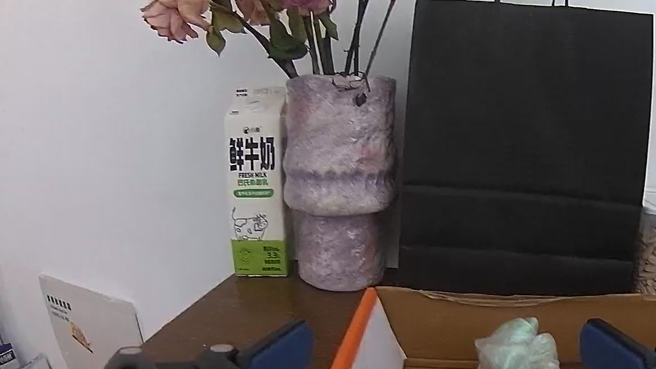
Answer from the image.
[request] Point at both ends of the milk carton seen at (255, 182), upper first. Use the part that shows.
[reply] (251, 86) and (265, 277)
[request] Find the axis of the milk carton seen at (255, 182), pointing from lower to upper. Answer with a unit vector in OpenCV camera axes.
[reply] [-0.05, -0.99, -0.15]
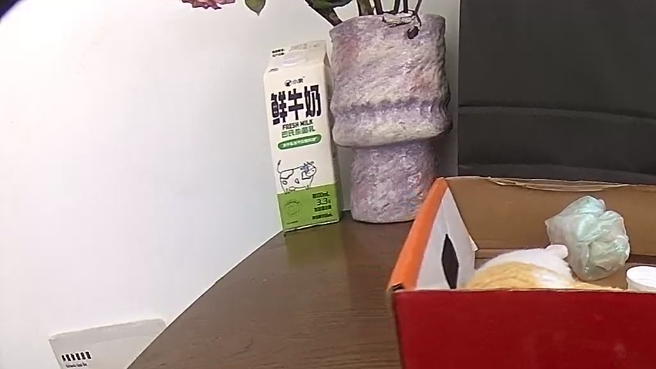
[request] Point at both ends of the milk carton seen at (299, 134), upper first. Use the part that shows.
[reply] (293, 44) and (311, 226)
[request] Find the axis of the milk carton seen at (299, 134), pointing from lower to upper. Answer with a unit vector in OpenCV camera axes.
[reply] [-0.15, -0.98, -0.13]
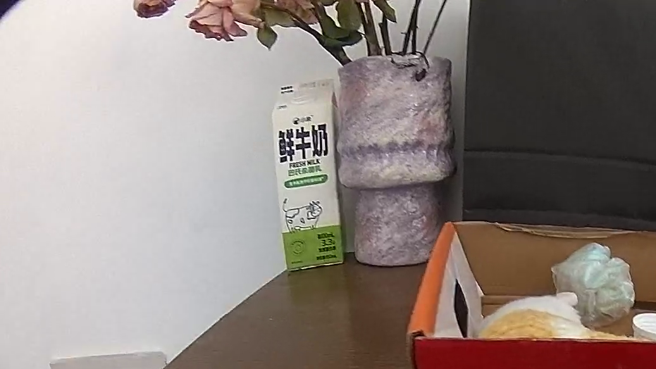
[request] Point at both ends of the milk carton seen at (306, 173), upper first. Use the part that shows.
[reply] (305, 82) and (313, 266)
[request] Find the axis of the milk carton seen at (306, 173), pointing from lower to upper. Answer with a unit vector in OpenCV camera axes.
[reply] [-0.08, -1.00, -0.05]
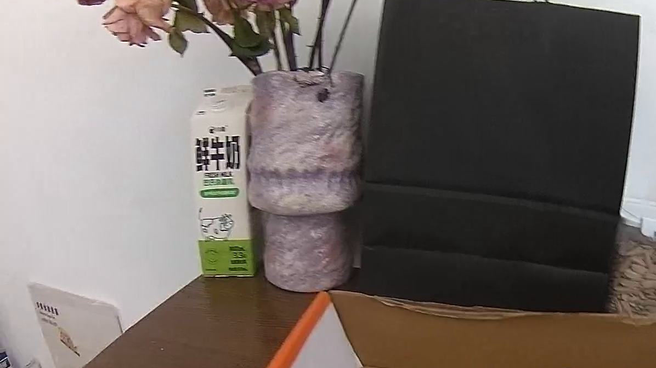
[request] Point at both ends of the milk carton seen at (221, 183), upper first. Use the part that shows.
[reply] (217, 88) and (233, 278)
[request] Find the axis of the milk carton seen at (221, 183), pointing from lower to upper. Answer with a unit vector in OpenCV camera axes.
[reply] [-0.05, -0.99, -0.15]
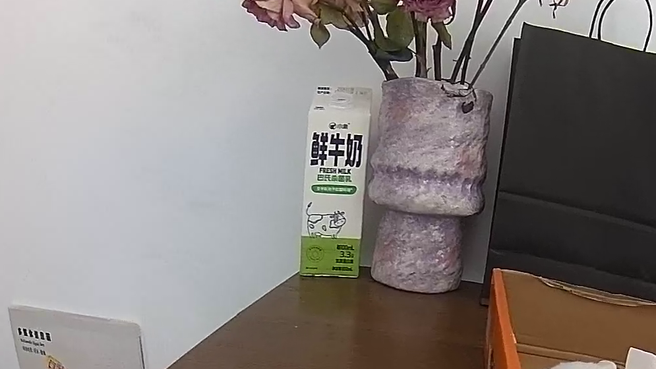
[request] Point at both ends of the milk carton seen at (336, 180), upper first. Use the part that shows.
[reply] (343, 86) and (332, 276)
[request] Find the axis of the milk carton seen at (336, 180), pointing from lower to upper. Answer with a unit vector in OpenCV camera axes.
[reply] [0.04, -1.00, -0.07]
